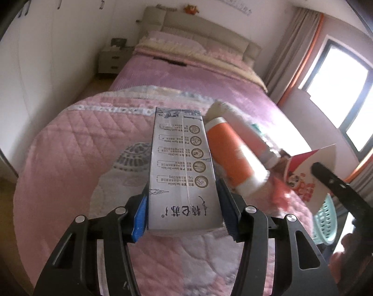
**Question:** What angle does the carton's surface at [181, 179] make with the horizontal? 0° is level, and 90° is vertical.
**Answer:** 13°

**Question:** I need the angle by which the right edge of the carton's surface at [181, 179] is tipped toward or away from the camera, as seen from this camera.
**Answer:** away by 5°

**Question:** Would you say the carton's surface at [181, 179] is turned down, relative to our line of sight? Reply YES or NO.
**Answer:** NO

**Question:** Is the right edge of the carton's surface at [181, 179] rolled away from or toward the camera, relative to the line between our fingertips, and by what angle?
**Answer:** away by 5°

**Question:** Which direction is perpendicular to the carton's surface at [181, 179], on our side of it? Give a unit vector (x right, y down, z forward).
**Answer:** x=0.10, y=-0.59, z=-0.80

